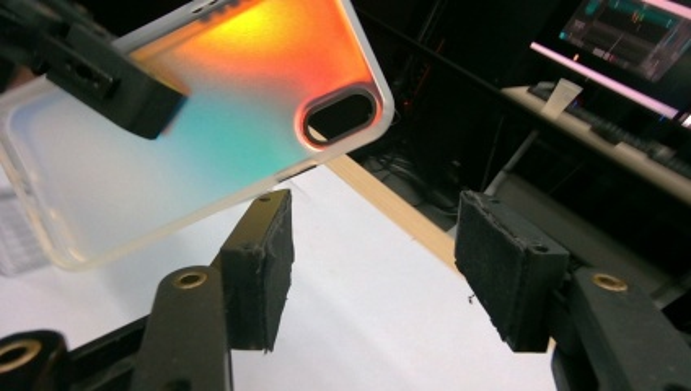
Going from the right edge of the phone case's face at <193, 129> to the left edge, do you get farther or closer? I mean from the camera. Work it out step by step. Normal (right, down, forward): (-0.08, 0.09, -0.99)
Result: Farther.
